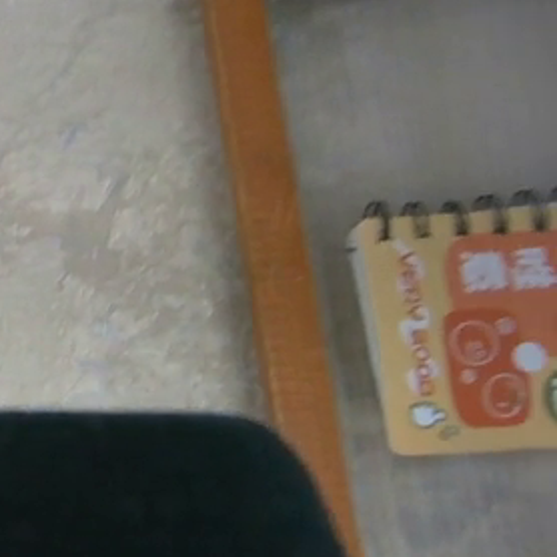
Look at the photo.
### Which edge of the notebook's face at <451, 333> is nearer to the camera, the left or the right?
left

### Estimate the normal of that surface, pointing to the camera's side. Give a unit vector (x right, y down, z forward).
[0.45, -0.01, -0.89]

